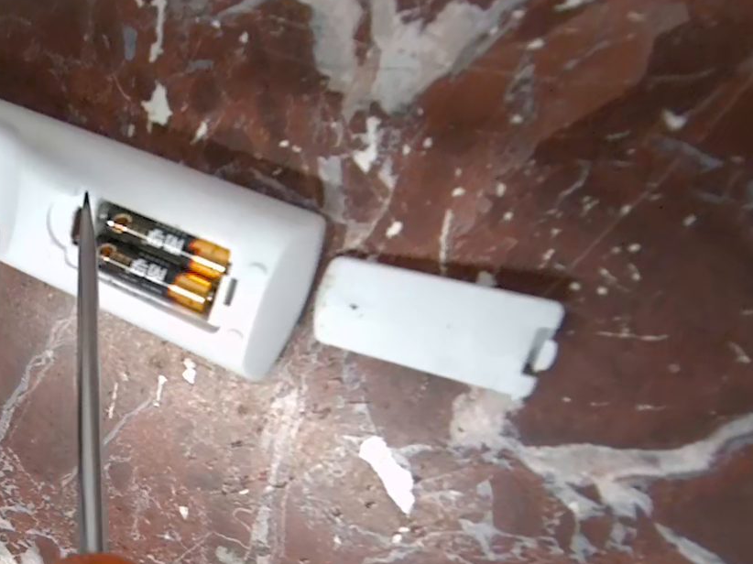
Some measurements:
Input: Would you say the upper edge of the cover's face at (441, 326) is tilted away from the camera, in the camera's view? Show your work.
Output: Normal (right, down, forward): (-0.21, 0.12, -0.97)
Result: no
